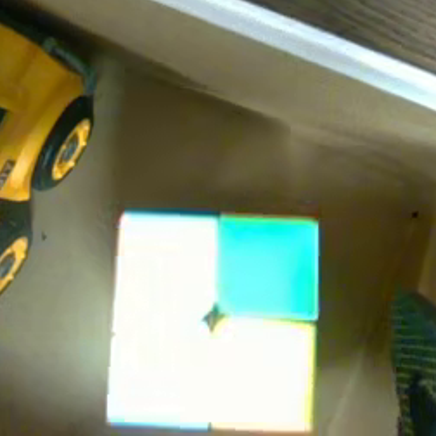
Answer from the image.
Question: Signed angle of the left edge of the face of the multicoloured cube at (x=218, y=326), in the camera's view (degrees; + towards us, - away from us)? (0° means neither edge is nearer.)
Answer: 0

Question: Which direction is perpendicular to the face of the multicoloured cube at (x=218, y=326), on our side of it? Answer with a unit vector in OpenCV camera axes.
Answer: (-0.01, 0.02, -1.00)

